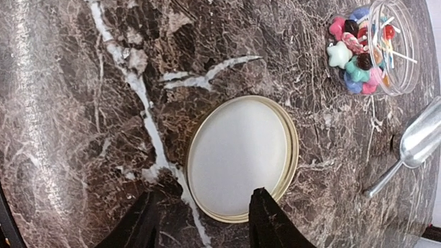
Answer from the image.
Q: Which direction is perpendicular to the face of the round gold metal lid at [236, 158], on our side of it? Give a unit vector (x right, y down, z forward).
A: x=0.44, y=0.09, z=-0.89
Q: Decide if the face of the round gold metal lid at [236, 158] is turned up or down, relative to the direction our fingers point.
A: up
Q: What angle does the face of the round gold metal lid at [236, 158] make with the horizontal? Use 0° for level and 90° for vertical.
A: 1 degree
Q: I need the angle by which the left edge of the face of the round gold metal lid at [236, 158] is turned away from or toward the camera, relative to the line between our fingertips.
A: toward by 22 degrees
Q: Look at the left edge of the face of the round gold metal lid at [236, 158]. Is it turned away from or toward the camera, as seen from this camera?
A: toward
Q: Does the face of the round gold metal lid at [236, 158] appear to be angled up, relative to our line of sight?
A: no
